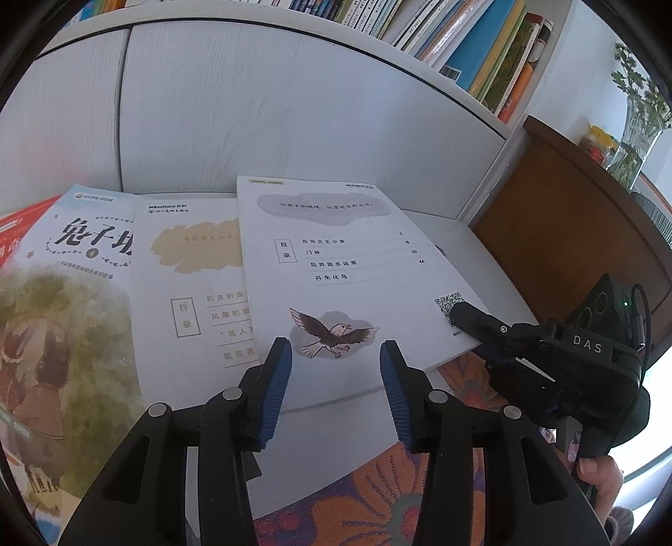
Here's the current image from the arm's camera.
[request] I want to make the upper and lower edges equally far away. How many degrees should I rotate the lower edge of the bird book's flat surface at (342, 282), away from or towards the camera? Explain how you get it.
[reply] Normal (right, down, forward): [0.24, -0.68, -0.69]
Result: Turn it 43° away from the camera
